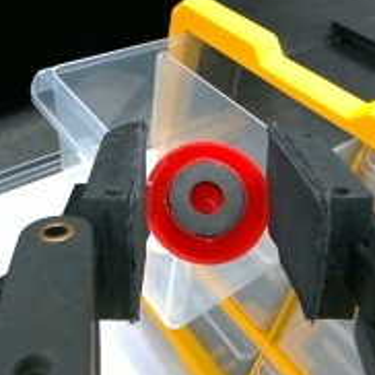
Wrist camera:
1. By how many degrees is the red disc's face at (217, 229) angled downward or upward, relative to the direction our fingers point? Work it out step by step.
Normal (right, down, forward): x=0.03, y=0.14, z=-0.99
Fingers: x=-0.04, y=-0.42, z=0.91
Result: 17 deg up.
